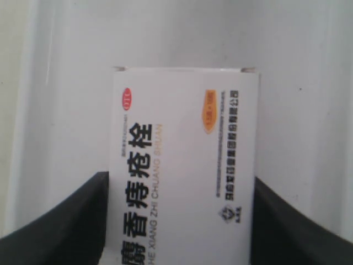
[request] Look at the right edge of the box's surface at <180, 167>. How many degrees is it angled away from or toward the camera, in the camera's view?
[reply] 10° toward the camera.
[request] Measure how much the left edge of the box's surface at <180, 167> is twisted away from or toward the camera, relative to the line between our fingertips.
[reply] 11° away from the camera.
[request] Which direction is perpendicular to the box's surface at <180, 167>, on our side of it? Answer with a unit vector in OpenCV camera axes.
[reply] x=-0.19, y=-0.01, z=-0.98
